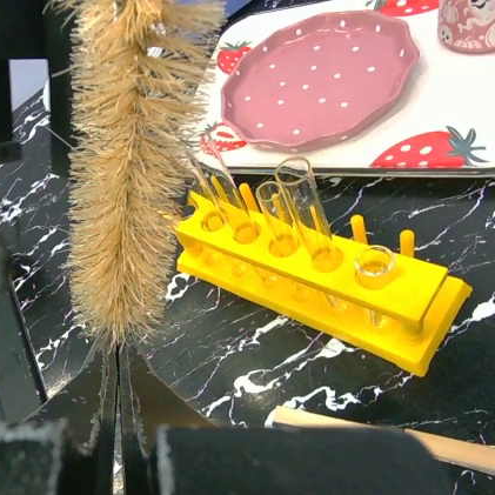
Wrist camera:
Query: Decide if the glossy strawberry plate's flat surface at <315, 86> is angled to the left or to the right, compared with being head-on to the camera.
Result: left
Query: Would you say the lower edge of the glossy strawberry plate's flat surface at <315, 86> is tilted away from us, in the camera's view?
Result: no
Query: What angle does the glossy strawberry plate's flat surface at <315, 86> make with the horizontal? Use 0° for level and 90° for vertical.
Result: 1 degree
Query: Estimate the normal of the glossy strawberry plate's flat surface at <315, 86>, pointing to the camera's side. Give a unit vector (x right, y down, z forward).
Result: (-0.26, -0.52, -0.81)
